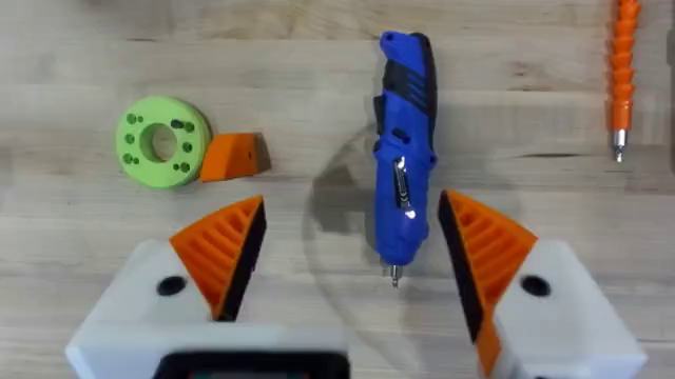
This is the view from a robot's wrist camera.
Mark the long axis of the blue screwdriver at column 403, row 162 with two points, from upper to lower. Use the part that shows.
column 411, row 31 and column 396, row 287
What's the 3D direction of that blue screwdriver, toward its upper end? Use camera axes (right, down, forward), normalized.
(0.05, -1.00, -0.05)
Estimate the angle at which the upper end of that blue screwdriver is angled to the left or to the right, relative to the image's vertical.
3 degrees right
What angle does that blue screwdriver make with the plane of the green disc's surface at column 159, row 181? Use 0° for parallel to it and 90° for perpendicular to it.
3 degrees
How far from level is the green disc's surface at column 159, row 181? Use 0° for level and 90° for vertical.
0 degrees
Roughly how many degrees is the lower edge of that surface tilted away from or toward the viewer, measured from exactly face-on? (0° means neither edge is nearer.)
5 degrees away
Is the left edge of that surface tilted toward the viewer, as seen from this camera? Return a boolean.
false
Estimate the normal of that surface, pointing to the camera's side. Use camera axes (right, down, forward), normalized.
(-0.10, 0.10, -0.99)
